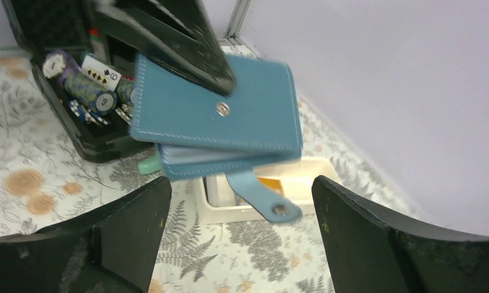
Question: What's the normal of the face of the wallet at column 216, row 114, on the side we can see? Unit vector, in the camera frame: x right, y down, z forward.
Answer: (0.36, -0.37, -0.86)

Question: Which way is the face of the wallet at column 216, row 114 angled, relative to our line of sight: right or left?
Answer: Right.

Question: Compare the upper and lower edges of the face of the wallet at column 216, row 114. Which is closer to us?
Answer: Lower.

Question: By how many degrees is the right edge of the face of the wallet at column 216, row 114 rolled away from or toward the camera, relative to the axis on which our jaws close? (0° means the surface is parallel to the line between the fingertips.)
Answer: Away by 21°.

